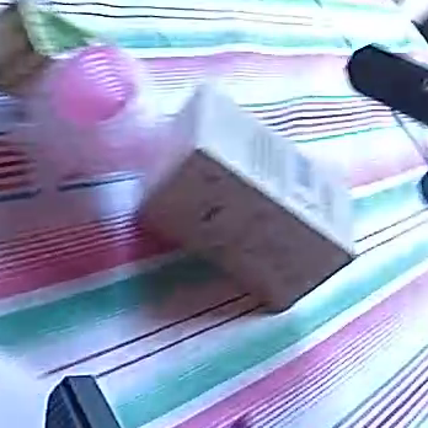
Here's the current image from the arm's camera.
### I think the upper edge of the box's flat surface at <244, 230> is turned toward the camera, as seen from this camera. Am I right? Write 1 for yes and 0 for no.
1

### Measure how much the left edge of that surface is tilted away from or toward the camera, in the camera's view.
0°

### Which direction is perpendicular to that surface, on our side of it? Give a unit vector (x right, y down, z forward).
[-0.03, 0.67, -0.74]

